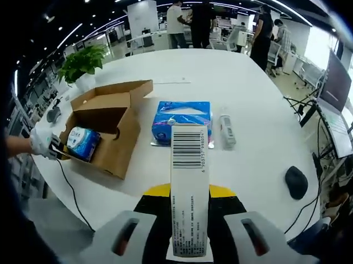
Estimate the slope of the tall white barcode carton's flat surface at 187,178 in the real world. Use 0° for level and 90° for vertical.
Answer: 18°
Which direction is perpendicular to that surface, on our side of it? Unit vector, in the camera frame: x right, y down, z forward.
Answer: (-0.06, -0.31, -0.95)
